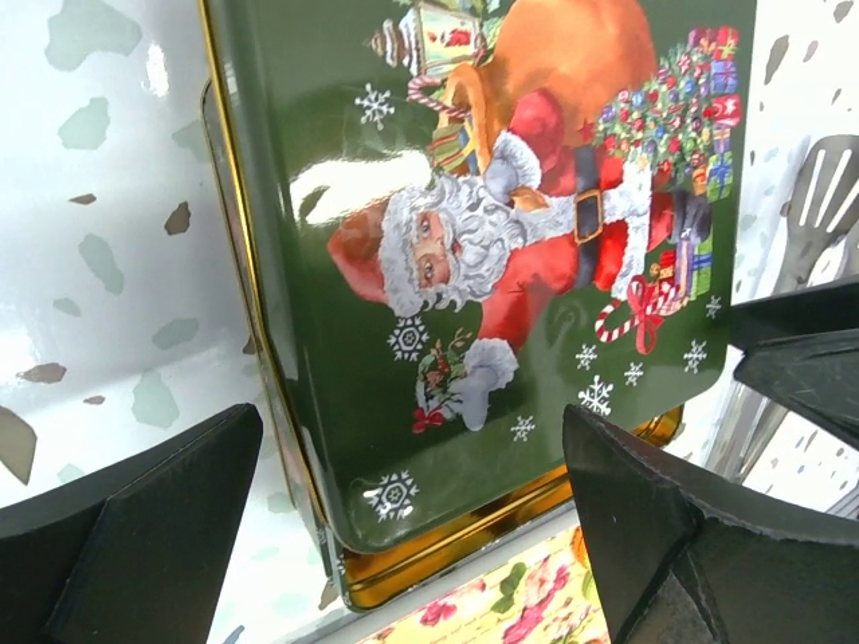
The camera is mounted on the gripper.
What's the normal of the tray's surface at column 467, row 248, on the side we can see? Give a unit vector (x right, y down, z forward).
x=0.49, y=0.26, z=-0.83
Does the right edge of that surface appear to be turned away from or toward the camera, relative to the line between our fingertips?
away from the camera
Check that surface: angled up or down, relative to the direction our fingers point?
up
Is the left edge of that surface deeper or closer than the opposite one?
closer
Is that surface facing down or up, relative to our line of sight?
down
